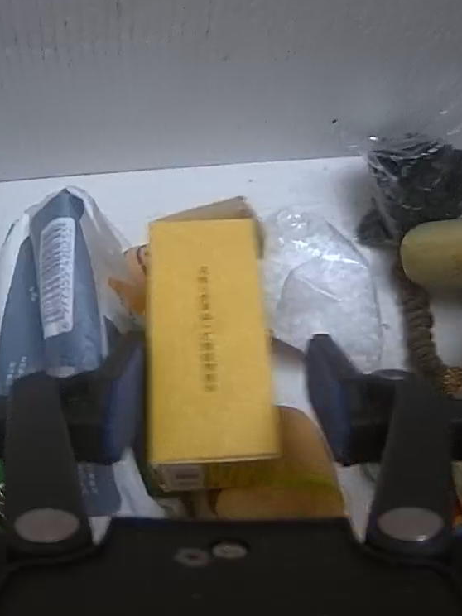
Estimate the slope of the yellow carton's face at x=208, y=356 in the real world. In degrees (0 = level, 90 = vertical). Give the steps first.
Normal (right, down, forward): (-0.01, -0.43, -0.90)
Up: (0.13, -0.36, -0.93)
Result: 9°

